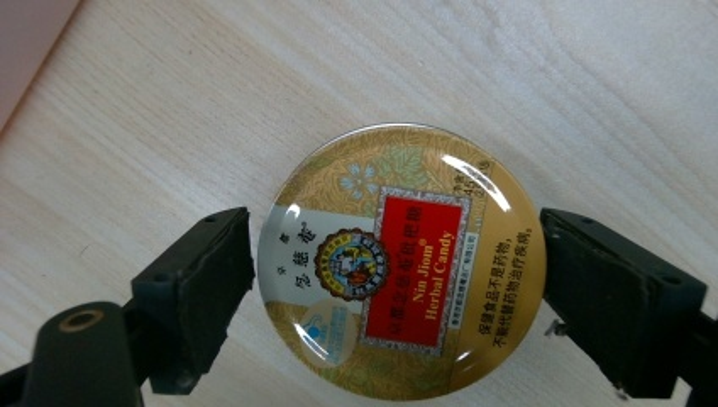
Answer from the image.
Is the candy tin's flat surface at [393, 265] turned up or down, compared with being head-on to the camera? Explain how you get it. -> Normal (right, down, forward): x=-0.06, y=0.17, z=-0.98
Result: down
